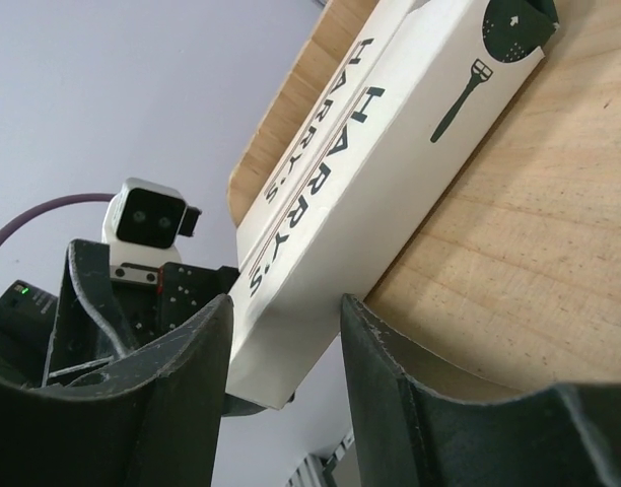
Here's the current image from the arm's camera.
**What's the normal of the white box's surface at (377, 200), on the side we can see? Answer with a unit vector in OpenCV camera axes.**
[0.20, 0.37, -0.91]

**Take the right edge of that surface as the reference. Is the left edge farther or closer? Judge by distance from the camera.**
closer

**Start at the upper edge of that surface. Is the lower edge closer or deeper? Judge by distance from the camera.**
deeper

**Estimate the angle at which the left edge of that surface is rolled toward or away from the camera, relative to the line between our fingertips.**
9 deg toward the camera

